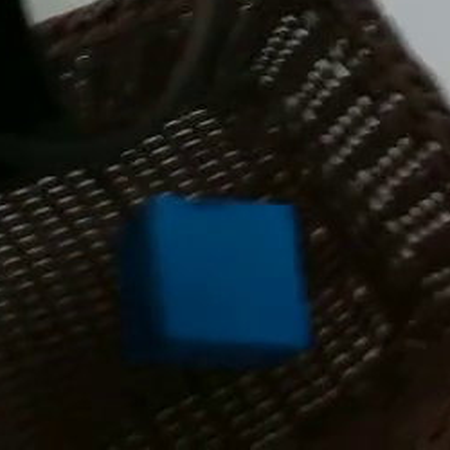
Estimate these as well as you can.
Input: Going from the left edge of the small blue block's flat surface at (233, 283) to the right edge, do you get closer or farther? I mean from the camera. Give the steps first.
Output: Normal (right, down, forward): [0.37, -0.34, -0.87]
Result: farther
